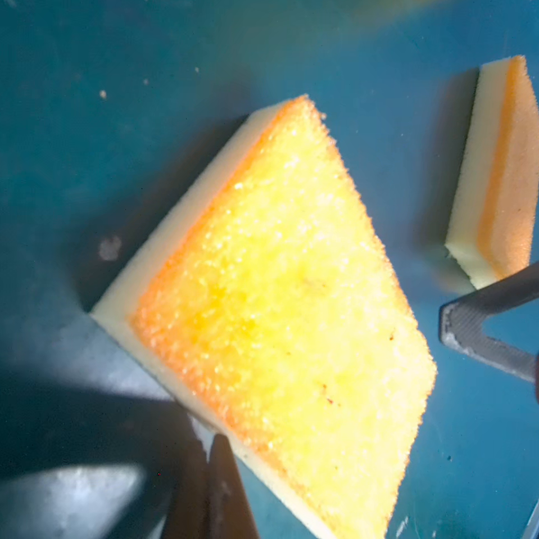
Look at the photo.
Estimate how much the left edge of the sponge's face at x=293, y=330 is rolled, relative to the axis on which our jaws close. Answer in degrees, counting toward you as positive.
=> 33
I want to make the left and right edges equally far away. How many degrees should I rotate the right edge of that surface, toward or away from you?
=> turn it 47° toward me
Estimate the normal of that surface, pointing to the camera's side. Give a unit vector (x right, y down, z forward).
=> (0.69, 0.03, -0.73)
